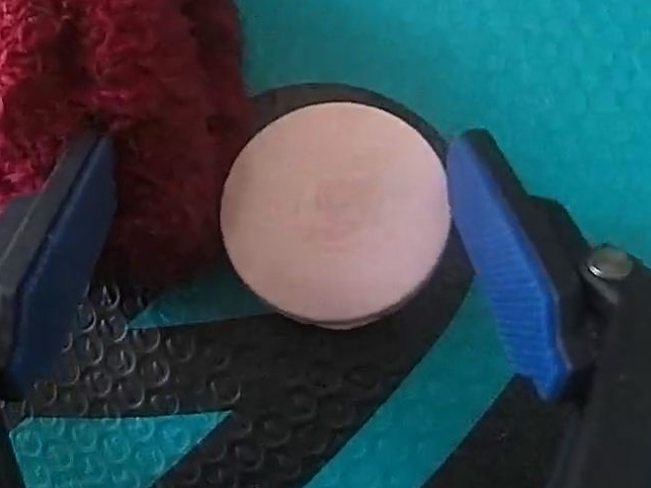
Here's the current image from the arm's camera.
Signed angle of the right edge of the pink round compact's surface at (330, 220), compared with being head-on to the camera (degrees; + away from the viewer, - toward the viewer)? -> -3
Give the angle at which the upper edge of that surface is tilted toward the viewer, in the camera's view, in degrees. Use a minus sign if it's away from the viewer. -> -12
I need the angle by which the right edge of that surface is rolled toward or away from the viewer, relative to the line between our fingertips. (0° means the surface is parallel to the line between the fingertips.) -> 7° toward
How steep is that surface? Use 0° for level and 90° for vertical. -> 2°
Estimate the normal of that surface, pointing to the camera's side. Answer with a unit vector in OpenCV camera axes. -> x=-0.05, y=-0.17, z=-0.98
